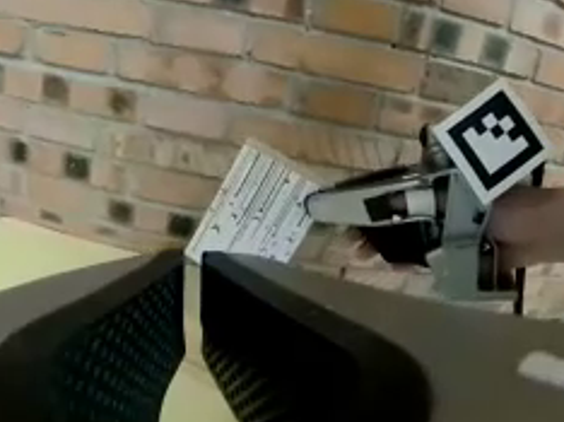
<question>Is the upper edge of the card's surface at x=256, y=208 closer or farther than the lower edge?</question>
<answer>closer</answer>
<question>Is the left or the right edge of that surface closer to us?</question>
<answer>right</answer>
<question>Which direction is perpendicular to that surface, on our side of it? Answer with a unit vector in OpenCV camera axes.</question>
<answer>[-0.13, 0.22, -0.97]</answer>
